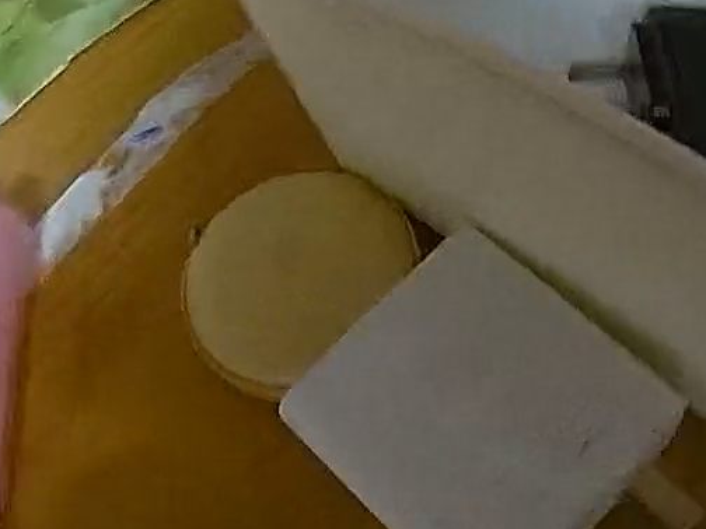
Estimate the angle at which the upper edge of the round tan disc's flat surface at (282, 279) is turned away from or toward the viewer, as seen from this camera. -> 26° away
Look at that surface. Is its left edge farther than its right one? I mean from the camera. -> yep
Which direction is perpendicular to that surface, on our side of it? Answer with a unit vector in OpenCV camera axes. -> [-0.24, -0.44, -0.87]
